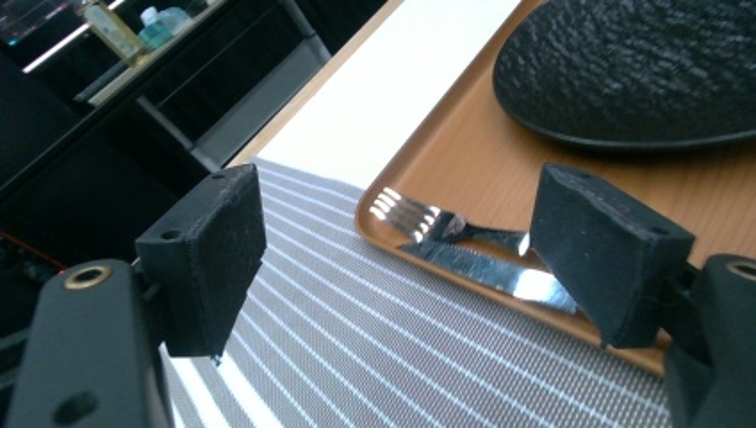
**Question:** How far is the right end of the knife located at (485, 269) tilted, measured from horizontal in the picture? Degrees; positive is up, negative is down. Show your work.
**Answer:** Ends: right (579, 302); left (402, 241)
Result: -19

